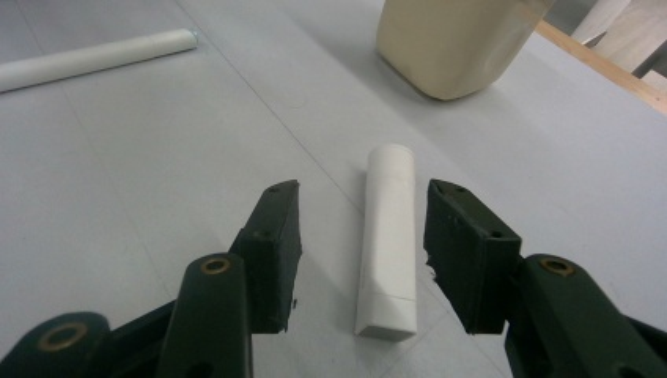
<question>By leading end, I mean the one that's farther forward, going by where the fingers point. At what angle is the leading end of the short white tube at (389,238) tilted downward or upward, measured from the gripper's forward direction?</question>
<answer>up by 37 deg</answer>
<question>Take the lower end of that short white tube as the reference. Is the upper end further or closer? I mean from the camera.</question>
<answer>further</answer>
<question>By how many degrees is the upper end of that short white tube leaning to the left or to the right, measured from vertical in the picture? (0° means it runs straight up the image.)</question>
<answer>right by 2 deg</answer>
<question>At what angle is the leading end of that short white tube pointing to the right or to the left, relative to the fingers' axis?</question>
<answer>right by 9 deg</answer>
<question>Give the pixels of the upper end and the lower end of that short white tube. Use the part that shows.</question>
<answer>(393,144) and (385,339)</answer>
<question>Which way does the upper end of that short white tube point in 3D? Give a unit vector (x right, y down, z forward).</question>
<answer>(0.13, -0.81, 0.57)</answer>
